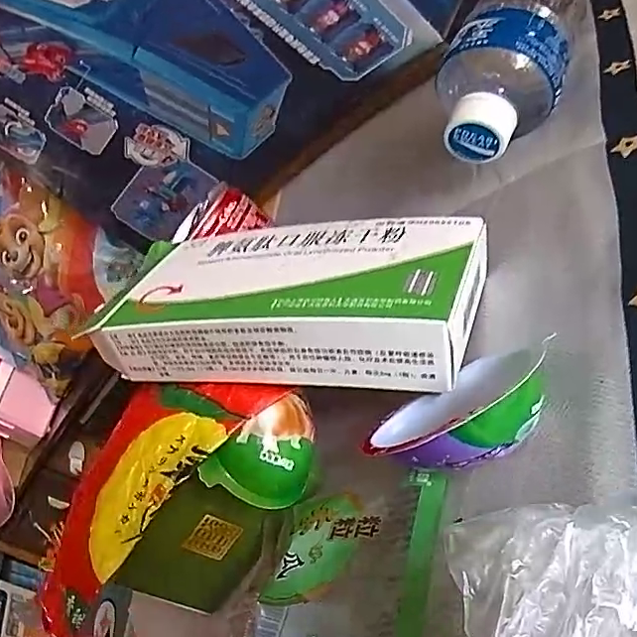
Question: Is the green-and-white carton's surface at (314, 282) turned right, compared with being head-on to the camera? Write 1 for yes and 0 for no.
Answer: 0

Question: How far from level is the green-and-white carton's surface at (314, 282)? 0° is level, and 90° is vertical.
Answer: 36°.

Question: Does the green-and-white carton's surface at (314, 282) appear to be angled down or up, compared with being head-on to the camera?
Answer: Up.

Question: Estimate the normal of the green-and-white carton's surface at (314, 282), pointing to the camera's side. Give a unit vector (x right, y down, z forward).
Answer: [-0.21, -0.81, -0.55]

